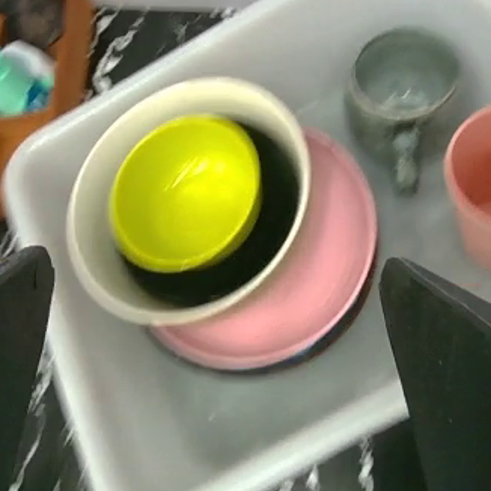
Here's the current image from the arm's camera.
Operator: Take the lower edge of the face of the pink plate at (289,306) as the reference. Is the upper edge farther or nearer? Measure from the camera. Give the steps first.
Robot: Normal (right, down, forward): [-0.18, -0.27, -0.95]
Result: Farther
